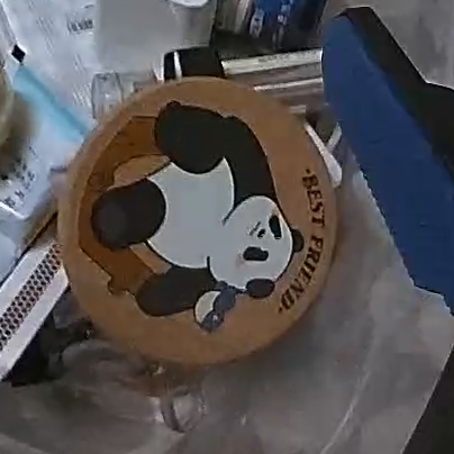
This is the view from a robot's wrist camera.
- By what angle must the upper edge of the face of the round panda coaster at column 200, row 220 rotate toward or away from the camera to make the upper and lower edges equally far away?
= turn it 2° toward the camera
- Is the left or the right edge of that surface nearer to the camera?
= left
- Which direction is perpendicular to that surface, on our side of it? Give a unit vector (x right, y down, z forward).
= [0.44, -0.02, -0.90]
